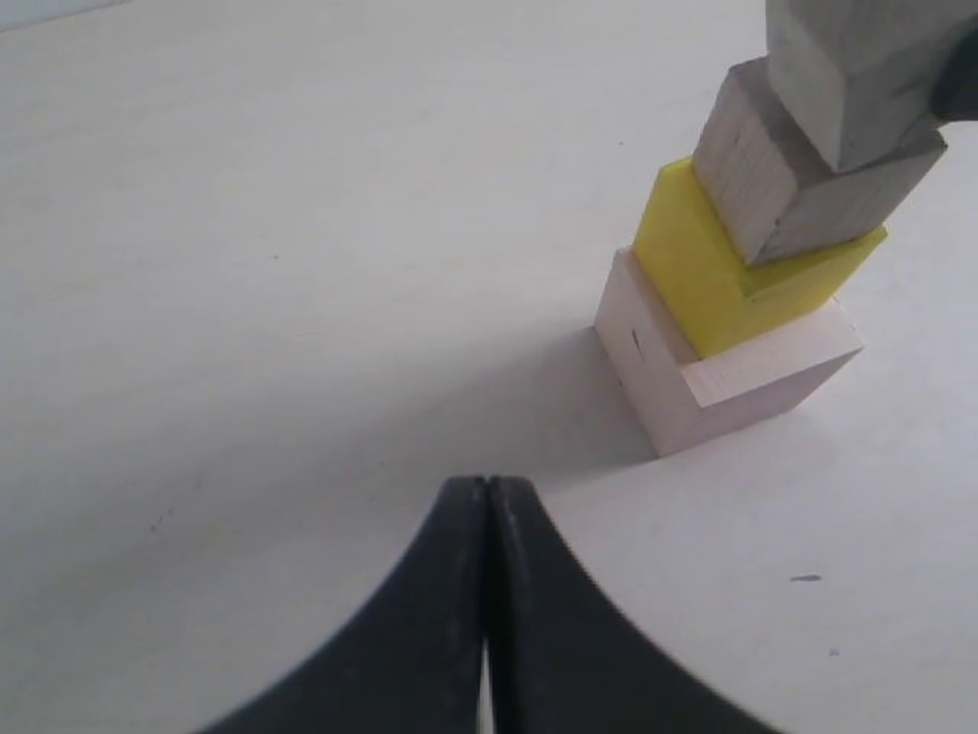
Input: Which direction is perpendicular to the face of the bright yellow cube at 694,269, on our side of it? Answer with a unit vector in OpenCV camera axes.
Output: (-0.90, 0.39, -0.18)
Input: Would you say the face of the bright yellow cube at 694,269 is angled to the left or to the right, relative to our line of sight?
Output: left
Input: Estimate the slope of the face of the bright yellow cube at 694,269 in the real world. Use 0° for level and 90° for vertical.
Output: 90 degrees
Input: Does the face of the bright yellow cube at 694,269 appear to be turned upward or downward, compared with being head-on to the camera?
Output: down
